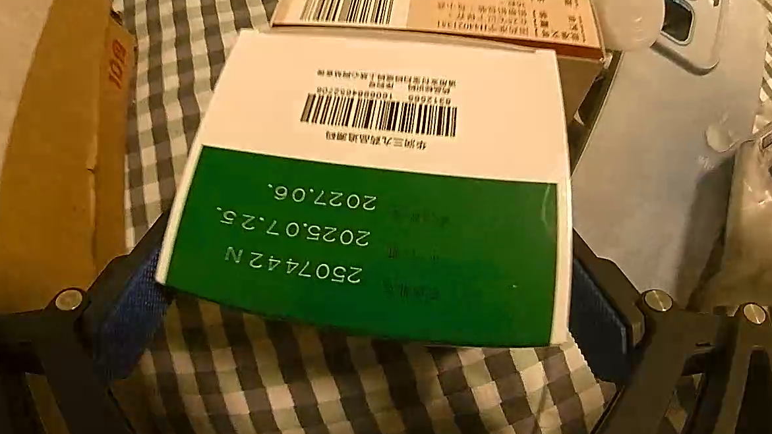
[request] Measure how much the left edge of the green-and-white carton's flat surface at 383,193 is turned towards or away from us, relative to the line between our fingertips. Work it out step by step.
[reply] Normal (right, down, forward): (-0.03, -0.25, -0.97)
Line between the fingertips: (1.00, -0.01, 0.07)
Result: 6 degrees away.
